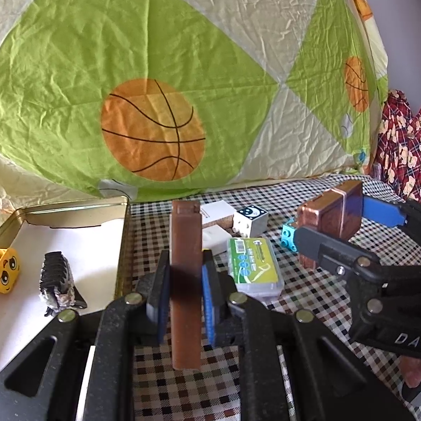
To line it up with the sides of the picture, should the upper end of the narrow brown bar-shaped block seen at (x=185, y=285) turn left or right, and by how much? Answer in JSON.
{"turn": "none", "degrees": 0}
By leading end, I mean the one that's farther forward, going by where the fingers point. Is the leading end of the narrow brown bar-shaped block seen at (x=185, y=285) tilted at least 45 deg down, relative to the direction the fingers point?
no
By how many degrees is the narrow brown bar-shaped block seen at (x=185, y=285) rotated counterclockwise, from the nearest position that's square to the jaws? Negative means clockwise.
0
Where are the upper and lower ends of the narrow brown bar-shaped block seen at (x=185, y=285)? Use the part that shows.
(x=185, y=201) and (x=185, y=369)
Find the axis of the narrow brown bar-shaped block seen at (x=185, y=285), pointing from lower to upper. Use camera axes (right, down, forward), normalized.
[-0.01, -1.00, 0.08]
